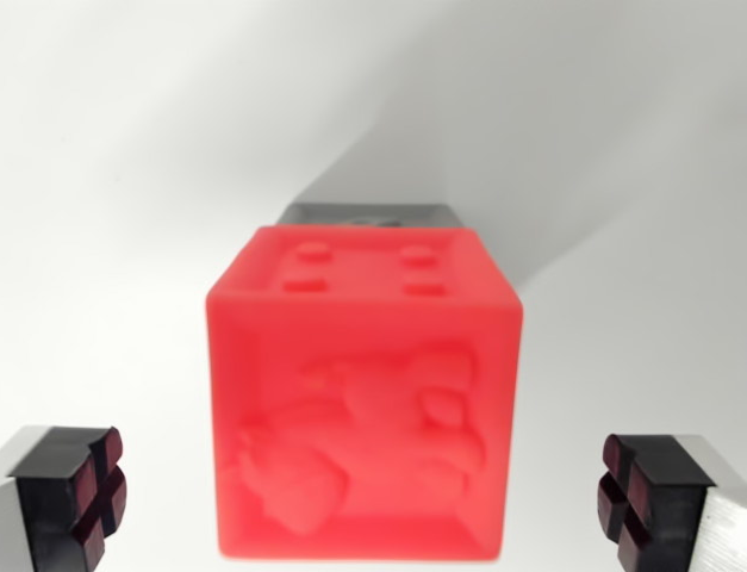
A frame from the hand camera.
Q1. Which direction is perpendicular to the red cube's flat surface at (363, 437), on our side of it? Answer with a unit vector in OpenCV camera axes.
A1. [-0.01, 0.27, -0.96]

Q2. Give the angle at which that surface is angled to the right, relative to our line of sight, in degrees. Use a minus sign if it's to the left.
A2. -2

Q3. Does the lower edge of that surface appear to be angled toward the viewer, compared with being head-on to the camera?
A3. no

